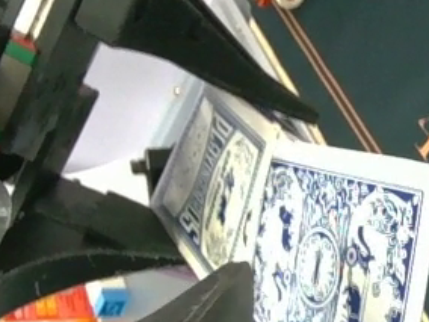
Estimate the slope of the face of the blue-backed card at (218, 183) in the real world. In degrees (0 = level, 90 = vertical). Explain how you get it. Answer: Normal (right, down, forward): (-0.90, -0.17, -0.41)
Up: (-0.87, -0.10, -0.48)
Result: 6 degrees
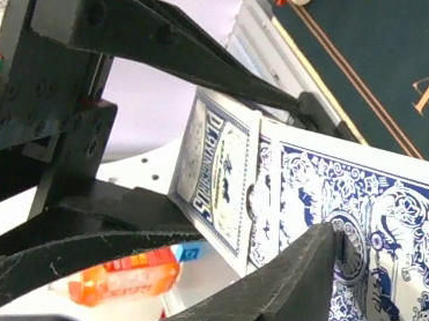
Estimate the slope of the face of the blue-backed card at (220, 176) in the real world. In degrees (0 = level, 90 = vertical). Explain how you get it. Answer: Normal (right, down, forward): (-0.93, -0.01, -0.38)
Up: (-0.91, 0.02, -0.41)
Result: 2 degrees
